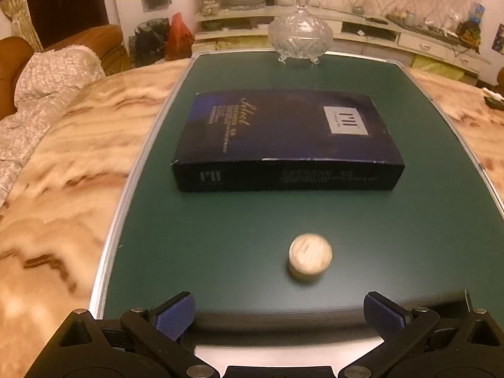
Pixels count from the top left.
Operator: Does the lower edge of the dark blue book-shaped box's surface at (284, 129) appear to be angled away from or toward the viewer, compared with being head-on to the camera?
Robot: Toward
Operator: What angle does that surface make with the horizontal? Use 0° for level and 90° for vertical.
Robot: 2°
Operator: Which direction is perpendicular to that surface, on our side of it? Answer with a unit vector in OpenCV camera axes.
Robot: [-0.05, -0.65, -0.76]
